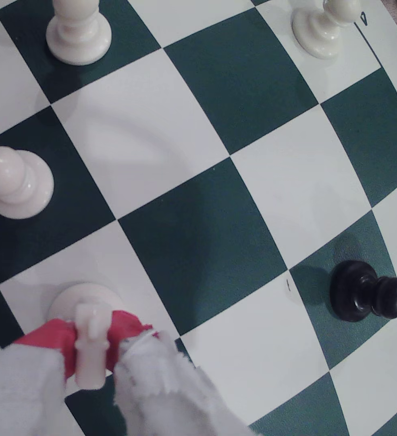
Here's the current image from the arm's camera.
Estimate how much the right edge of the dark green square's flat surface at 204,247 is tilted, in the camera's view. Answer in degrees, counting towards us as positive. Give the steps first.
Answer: Normal (right, down, forward): (0.19, -0.05, -0.98)
Result: -12
